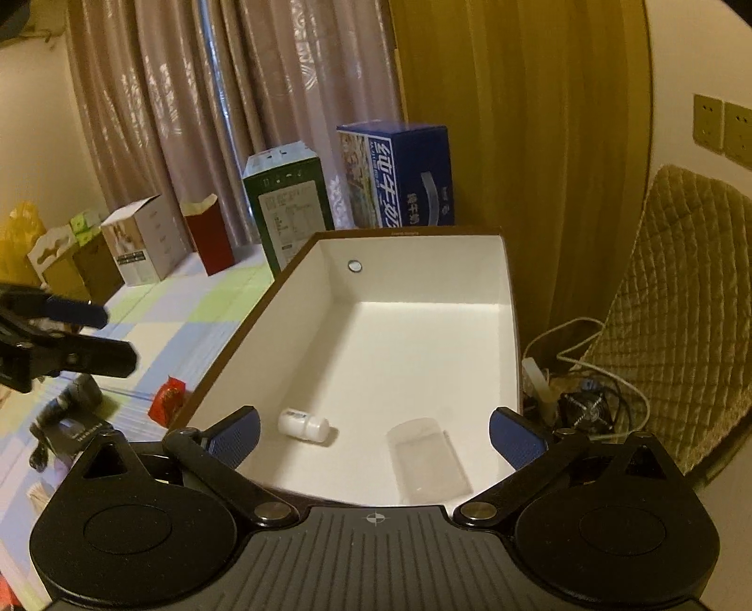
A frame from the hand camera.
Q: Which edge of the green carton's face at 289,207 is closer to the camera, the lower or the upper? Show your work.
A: Normal (right, down, forward): [0.28, 0.53, -0.80]
Result: Upper
